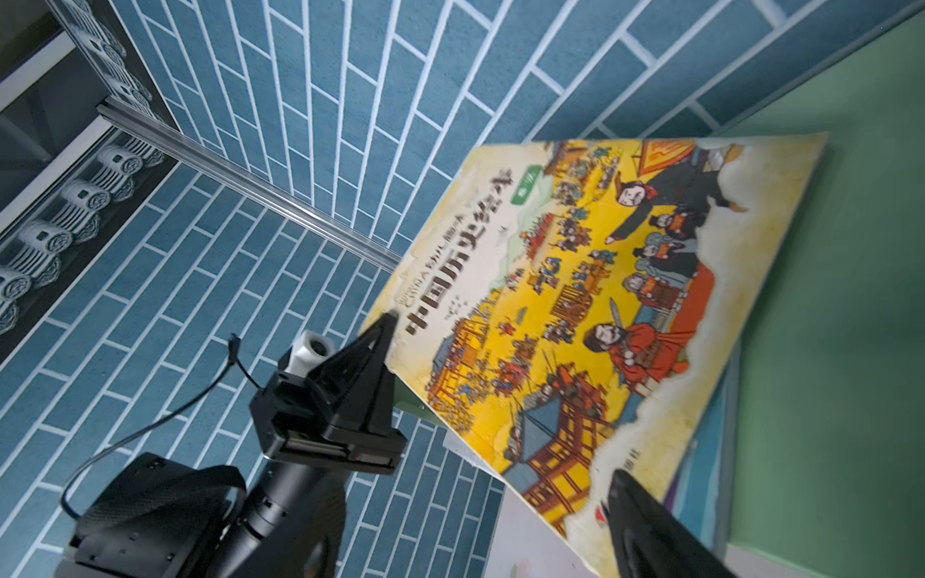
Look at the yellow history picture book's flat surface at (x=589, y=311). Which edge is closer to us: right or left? right
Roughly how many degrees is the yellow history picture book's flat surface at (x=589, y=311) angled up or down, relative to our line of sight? 27° up
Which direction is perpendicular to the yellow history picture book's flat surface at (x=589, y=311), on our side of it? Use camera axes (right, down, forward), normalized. (-0.56, -0.48, -0.67)
